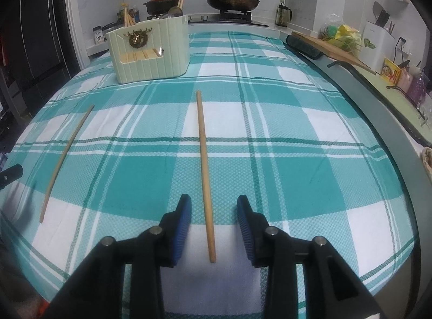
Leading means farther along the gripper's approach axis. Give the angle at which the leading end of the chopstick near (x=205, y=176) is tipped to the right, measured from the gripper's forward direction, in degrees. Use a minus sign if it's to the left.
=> -7
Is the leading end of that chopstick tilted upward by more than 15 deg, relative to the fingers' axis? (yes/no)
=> yes
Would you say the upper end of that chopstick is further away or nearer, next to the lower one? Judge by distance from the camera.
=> further away
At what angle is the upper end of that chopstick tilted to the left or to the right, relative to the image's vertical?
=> 5 deg left
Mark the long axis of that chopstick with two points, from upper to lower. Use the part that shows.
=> (x=199, y=90) and (x=213, y=262)
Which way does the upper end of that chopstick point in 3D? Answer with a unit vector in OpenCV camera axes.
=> [-0.11, -0.79, 0.61]
